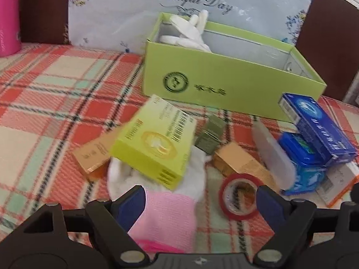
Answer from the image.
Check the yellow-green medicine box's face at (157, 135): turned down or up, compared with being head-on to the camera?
up
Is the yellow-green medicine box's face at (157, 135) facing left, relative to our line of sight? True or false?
false
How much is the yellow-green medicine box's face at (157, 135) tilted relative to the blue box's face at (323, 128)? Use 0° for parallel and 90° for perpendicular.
21°
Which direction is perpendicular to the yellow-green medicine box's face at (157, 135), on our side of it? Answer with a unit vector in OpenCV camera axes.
x=0.50, y=-0.72, z=-0.48
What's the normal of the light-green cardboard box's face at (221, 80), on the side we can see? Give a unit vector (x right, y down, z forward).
x=-0.04, y=0.71, z=-0.70
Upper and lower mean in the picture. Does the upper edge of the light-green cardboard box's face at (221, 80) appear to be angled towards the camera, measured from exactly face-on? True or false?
true
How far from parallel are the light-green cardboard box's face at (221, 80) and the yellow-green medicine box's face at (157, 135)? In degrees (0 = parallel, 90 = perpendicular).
79°
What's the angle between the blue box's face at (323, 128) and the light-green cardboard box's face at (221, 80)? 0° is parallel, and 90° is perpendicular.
87°
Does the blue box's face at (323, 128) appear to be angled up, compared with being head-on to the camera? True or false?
true
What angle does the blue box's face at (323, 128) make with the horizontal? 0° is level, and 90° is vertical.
2°
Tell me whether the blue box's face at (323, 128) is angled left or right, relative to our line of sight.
right
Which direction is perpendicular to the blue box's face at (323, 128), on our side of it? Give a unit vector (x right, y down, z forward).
x=0.18, y=-0.73, z=-0.67
